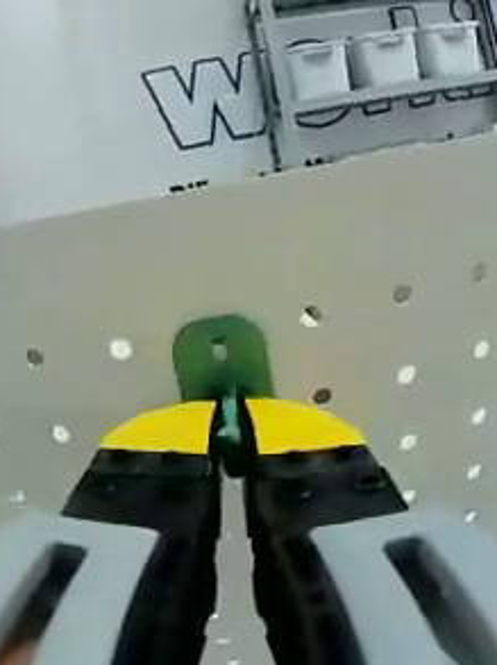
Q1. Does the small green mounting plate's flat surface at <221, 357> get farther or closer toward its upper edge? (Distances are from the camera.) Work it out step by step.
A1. Normal (right, down, forward): [0.06, 0.29, -0.96]
Result: Closer.

